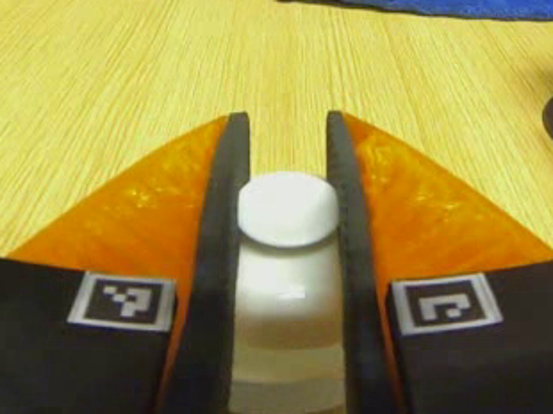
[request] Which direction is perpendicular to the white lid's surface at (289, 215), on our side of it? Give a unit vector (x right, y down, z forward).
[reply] (0.03, -0.62, -0.79)
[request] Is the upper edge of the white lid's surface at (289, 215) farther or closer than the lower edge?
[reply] Farther
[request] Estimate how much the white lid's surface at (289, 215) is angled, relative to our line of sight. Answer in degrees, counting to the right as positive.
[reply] 3
